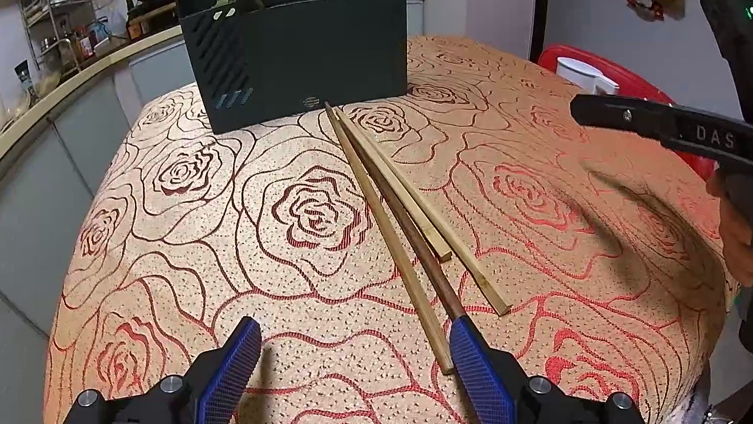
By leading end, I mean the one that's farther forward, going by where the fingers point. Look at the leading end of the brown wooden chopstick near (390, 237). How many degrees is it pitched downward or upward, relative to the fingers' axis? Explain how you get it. Ends: upper (325, 104); lower (451, 373)
Axis, lower to upper (right, down, forward): x=-0.30, y=-0.64, z=0.71
Fingers: x=-0.08, y=-0.17, z=0.98
Result: Up by 31°
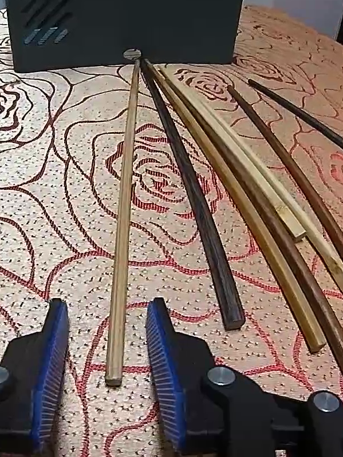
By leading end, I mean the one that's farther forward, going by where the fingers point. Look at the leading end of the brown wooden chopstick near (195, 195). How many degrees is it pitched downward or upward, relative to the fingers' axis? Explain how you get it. Ends: upper (143, 65); lower (237, 328)
Axis, lower to upper (right, down, forward): x=-0.20, y=-0.75, z=0.63
Fingers: x=-0.20, y=-0.28, z=0.94
Result: Up by 33°
